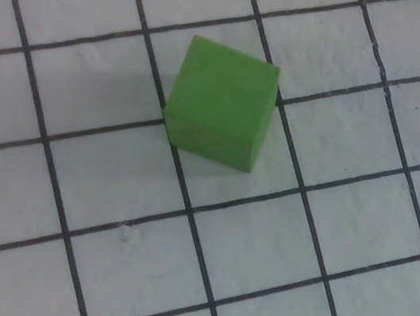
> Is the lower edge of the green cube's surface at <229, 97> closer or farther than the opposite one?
closer
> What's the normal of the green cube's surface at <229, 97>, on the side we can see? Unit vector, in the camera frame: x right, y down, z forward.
[-0.02, -0.32, -0.95]
